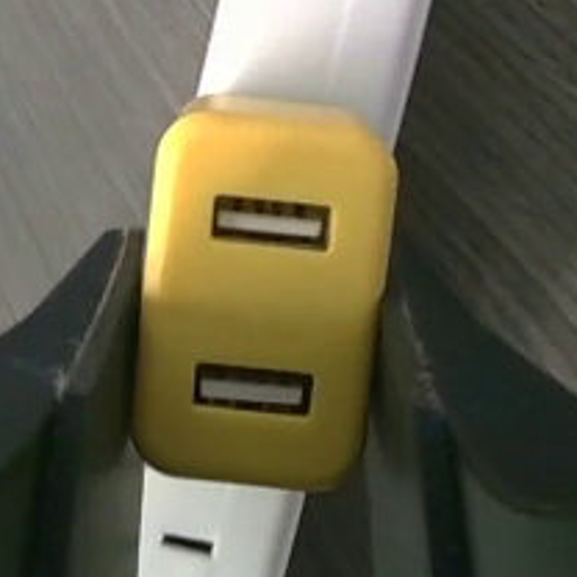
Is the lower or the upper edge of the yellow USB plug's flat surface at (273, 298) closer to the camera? upper
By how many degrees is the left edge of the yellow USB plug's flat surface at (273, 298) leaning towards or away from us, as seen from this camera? away by 1°
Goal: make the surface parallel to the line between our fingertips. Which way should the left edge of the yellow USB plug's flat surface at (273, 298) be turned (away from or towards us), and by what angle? turn it towards us by 1°
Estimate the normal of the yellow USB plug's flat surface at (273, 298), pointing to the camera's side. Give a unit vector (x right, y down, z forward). [0.00, 0.17, -0.99]
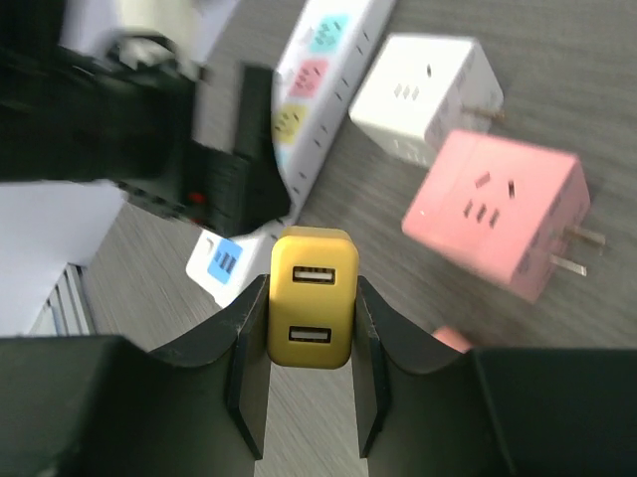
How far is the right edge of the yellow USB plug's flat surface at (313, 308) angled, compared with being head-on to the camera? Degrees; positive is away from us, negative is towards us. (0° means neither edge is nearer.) -1
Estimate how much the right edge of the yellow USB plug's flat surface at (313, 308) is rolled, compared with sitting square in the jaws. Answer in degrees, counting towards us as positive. 0
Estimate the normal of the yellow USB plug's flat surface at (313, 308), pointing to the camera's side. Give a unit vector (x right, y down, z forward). [0.00, 0.13, -0.99]
